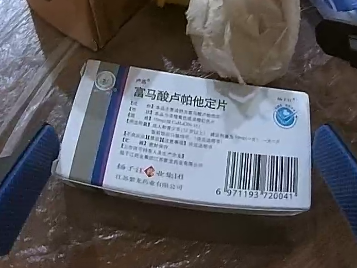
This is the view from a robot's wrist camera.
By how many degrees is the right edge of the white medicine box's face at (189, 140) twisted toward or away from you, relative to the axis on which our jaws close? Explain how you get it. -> Normal (right, down, forward): x=0.06, y=-0.30, z=-0.95
Line between the fingertips: x=1.00, y=0.01, z=0.00
Result: away by 4°
